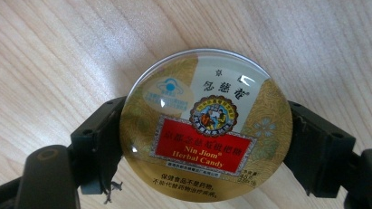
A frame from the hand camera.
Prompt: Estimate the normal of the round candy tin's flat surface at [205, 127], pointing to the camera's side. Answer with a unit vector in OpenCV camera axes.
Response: x=-0.01, y=0.37, z=-0.93

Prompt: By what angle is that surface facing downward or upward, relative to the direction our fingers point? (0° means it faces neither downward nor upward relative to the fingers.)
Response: downward by 2 degrees

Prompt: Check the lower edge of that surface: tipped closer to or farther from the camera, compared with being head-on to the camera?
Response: farther from the camera

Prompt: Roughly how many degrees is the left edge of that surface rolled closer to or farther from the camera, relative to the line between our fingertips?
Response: farther from the camera by 2 degrees

